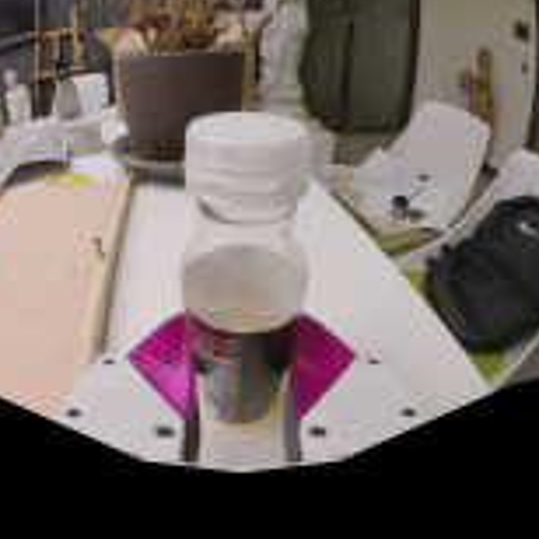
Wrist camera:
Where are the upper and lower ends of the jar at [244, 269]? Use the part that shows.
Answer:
[248, 114] and [239, 422]
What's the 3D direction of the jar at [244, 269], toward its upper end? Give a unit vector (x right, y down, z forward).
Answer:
[0.06, -0.83, -0.56]
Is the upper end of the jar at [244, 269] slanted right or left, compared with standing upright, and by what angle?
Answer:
1 degree left
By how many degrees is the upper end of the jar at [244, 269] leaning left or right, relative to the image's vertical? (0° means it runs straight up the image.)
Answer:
2 degrees right
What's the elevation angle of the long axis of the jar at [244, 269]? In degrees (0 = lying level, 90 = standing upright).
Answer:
82 degrees
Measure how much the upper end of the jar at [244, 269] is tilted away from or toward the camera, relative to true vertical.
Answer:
8 degrees away
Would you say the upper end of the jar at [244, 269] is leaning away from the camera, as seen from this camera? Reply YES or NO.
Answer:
NO
